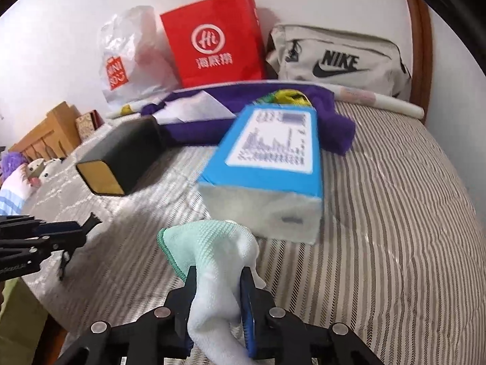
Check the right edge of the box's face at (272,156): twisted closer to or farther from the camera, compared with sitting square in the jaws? closer to the camera
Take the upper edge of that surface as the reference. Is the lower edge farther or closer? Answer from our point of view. closer
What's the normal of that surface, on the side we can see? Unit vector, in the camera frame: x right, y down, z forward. [-0.12, -0.75, -0.65]
